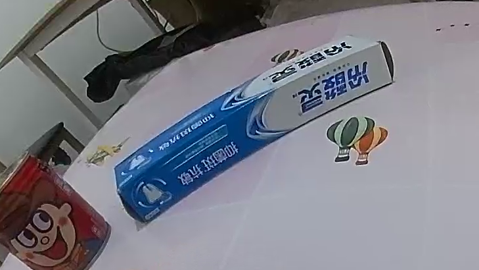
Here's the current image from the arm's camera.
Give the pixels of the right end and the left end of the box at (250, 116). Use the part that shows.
(390, 52) and (122, 202)
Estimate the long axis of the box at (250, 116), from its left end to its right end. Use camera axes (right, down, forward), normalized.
x=0.84, y=-0.53, z=0.08
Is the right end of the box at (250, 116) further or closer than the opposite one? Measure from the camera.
Further.
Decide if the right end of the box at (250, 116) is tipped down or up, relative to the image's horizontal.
Up.
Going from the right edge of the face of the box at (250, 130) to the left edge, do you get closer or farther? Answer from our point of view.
Closer.
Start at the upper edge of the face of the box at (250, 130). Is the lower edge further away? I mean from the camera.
Yes.
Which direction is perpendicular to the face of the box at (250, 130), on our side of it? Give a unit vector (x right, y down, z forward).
x=0.26, y=0.28, z=-0.92
